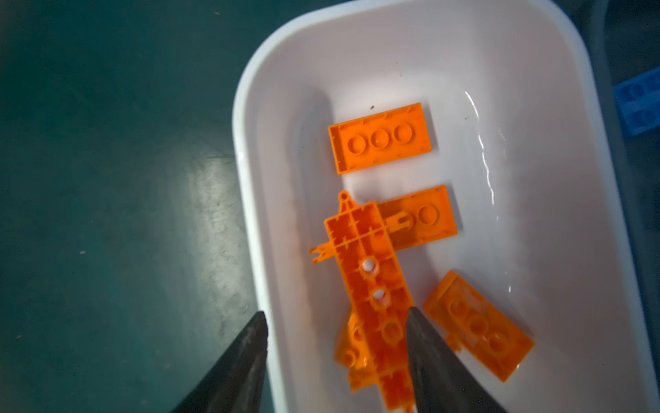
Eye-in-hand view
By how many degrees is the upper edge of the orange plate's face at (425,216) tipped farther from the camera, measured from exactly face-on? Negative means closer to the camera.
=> -3
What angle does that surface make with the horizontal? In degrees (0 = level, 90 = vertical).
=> 3°
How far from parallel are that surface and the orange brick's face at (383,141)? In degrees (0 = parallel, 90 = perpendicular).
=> 6°
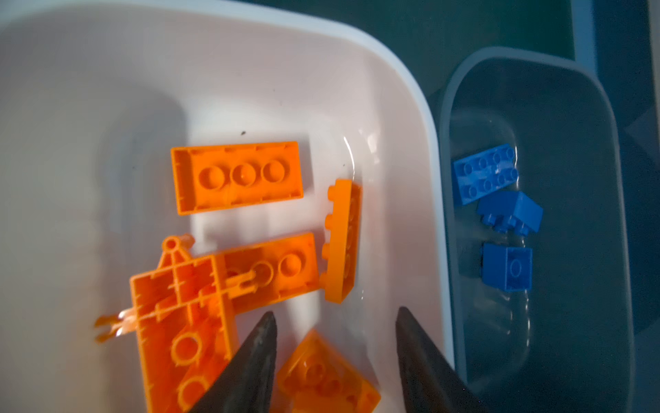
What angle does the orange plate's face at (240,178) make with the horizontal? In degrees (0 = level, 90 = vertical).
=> 3°
